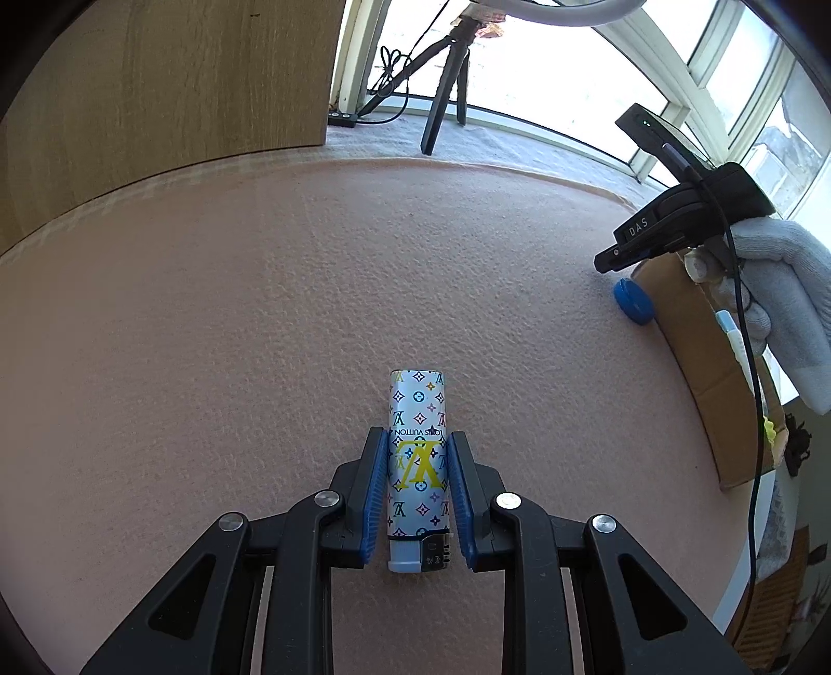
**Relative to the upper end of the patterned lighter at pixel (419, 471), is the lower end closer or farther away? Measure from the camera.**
Closer

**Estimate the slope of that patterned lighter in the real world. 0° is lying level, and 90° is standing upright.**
3 degrees

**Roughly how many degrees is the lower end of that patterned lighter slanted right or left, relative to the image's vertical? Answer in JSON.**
{"direction": "right", "degrees": 1}

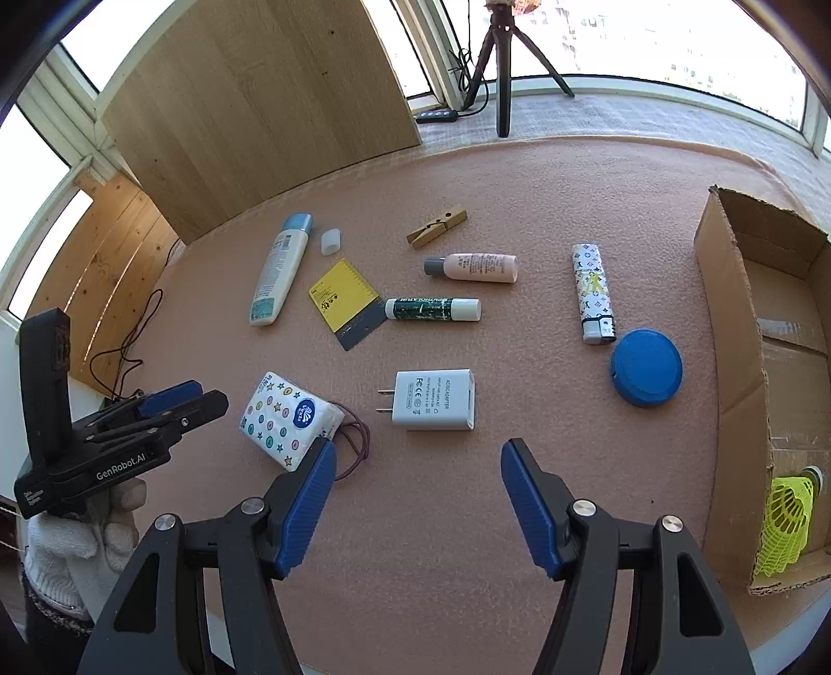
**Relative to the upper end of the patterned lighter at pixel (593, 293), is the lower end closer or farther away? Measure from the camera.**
Closer

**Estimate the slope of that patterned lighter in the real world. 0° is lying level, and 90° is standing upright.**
1 degree

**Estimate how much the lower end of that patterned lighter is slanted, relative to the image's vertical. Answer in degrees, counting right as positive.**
10

